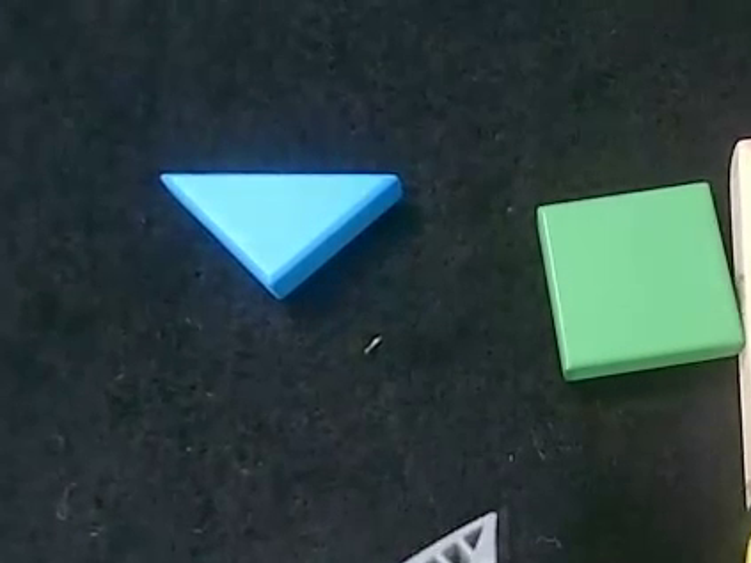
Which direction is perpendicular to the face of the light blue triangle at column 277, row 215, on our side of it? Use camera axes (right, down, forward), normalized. (-0.19, -0.43, -0.88)
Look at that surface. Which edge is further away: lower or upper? the upper edge
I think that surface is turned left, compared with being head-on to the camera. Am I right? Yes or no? yes
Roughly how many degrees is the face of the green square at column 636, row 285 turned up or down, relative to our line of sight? 23° up
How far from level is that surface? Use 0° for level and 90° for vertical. 1°
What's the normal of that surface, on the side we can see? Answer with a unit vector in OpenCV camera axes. (-0.19, -0.38, -0.90)
